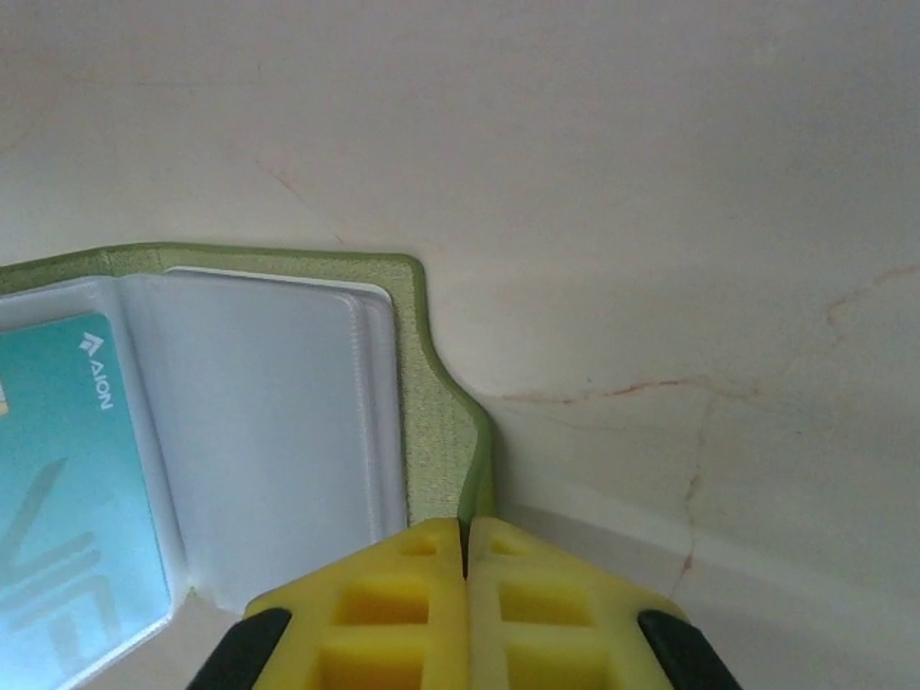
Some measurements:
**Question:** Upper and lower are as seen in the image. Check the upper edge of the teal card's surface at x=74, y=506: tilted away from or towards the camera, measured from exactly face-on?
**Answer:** Towards

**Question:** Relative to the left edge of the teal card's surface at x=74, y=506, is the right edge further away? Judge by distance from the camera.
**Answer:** Yes

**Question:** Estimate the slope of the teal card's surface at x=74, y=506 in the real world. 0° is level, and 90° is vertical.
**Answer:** 89 degrees

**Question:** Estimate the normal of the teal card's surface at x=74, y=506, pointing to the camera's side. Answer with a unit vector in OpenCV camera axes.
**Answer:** [0.88, 0.07, -0.47]

